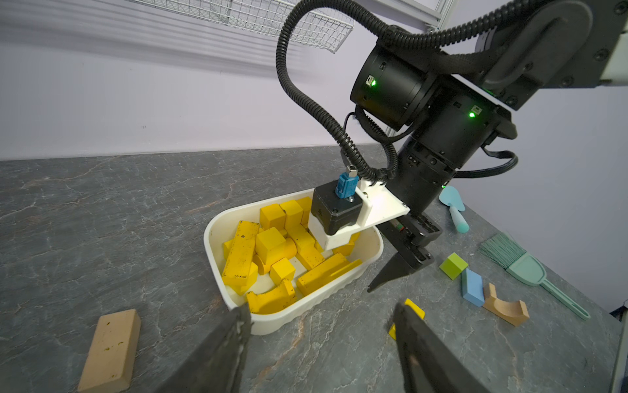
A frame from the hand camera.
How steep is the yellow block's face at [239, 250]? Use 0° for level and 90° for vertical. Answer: 2°
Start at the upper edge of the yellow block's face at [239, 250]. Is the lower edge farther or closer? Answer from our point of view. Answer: Closer
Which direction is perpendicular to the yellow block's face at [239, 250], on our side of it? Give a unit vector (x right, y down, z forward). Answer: [0.22, -0.76, -0.62]
